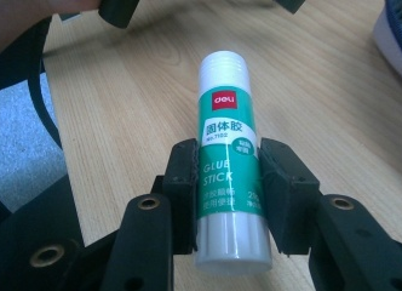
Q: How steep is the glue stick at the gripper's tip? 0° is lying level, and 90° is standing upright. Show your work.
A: Ends: upper (221, 51); lower (234, 274)
Axis, lower to upper (right, down, forward): [0.01, -0.82, 0.57]
Up: [-0.16, -0.57, -0.80]
Result: 1°.
